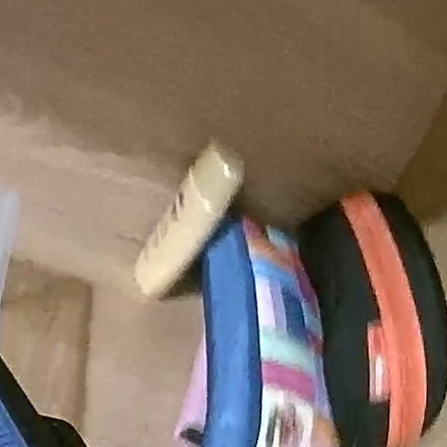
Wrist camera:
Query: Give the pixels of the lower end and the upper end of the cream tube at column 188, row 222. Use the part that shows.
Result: column 140, row 291 and column 232, row 152
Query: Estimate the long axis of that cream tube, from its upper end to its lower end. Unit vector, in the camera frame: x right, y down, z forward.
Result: x=-0.54, y=0.70, z=0.47
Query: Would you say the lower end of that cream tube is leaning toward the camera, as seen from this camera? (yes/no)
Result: no
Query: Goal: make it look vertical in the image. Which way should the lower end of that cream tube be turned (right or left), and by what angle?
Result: turn it right by 33°
